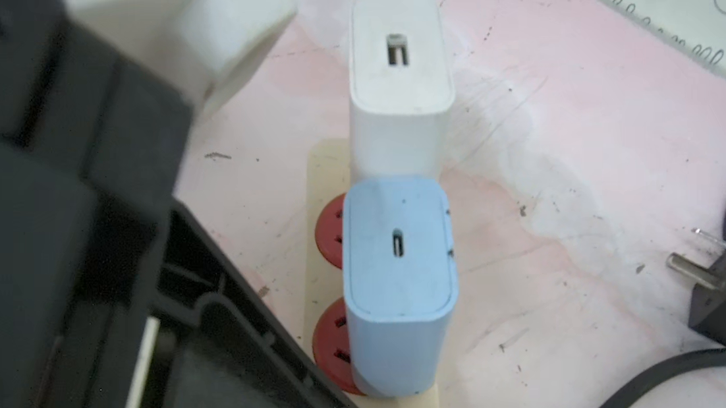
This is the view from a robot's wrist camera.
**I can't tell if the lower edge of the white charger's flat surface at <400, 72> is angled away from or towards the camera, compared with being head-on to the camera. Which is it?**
towards

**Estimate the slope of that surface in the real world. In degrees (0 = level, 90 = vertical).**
4 degrees

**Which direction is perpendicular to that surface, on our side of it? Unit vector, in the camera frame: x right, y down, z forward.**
[-0.01, -0.67, -0.74]

